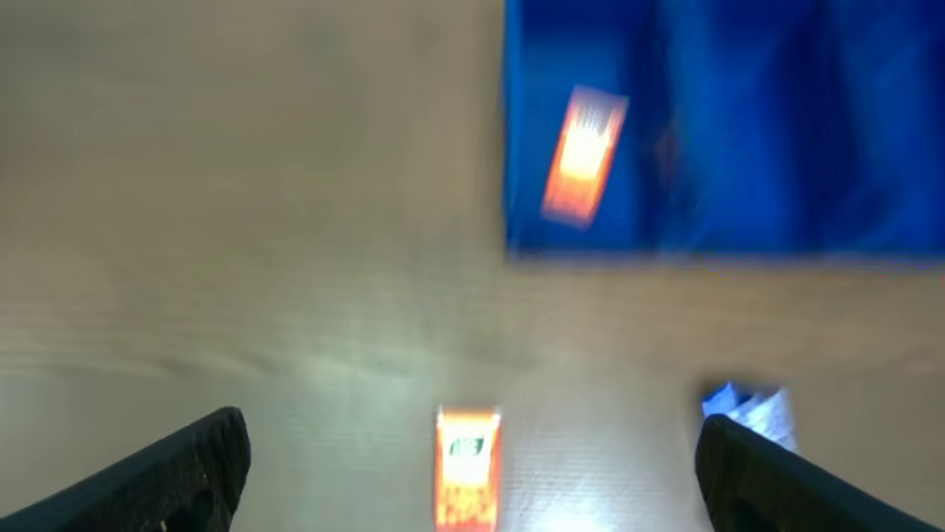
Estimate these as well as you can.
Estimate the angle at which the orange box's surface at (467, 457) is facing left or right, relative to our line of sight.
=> left by 7°
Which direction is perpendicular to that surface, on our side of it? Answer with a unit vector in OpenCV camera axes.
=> [-0.11, -0.27, -0.96]
